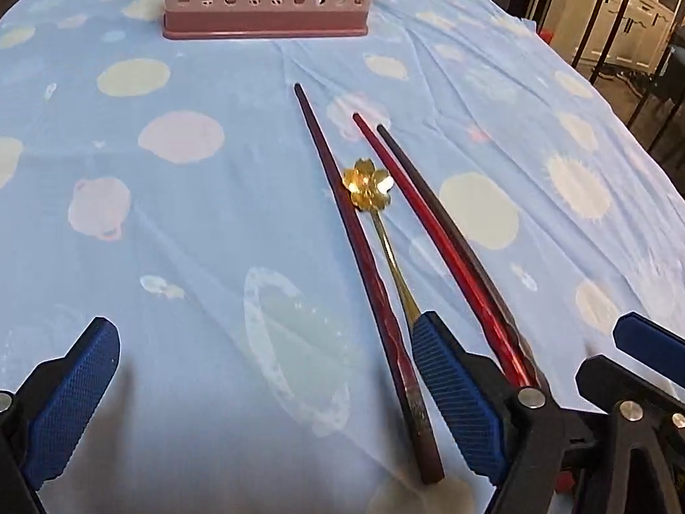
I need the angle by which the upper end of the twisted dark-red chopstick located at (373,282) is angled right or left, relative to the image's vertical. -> left by 19°
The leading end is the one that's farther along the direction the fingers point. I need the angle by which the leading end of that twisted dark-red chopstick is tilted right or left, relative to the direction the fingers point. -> left by 11°
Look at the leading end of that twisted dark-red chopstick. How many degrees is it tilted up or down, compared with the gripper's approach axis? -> up by 34°
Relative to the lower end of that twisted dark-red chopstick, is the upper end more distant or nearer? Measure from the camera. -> more distant
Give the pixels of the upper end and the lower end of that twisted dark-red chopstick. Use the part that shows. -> (295,83) and (434,483)
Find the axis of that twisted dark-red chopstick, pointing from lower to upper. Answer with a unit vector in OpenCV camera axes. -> x=-0.27, y=-0.83, z=0.49
